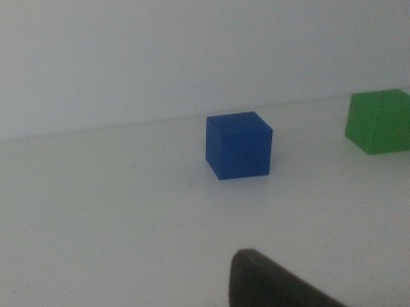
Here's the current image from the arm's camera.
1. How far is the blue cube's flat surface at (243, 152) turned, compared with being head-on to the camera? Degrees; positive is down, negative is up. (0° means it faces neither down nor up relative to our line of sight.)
29
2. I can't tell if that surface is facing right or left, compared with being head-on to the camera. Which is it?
Right.
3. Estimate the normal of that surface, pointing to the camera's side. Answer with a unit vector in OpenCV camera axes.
(0.23, 0.47, -0.85)
